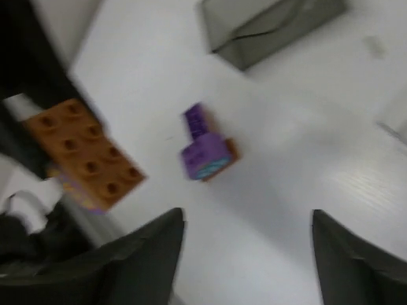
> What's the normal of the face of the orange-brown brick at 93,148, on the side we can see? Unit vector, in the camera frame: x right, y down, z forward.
(0.47, -0.41, -0.78)
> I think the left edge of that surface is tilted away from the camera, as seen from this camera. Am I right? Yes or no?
no
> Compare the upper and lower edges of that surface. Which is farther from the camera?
upper
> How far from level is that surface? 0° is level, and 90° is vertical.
68°
